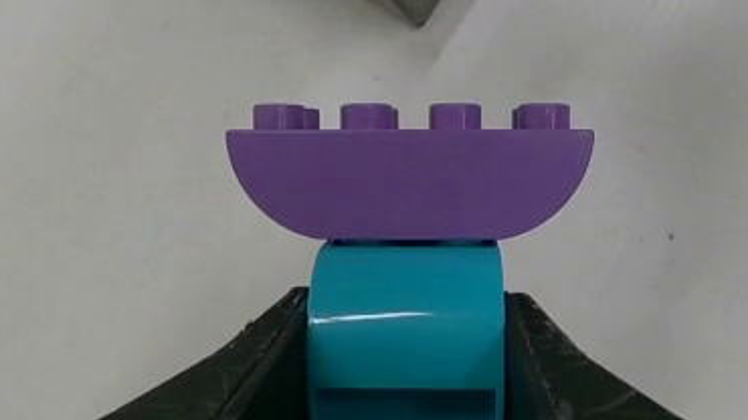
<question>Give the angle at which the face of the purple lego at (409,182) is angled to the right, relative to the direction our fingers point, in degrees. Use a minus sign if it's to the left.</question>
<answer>-1</answer>
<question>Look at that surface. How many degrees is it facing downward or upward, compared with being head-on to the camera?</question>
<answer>Downward by 8 degrees.</answer>
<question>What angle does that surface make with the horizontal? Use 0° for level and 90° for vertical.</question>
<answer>26 degrees.</answer>
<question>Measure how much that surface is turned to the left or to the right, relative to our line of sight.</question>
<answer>To the left by 3 degrees.</answer>
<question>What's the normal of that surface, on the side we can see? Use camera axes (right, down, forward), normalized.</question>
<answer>[-0.10, 0.18, -0.98]</answer>
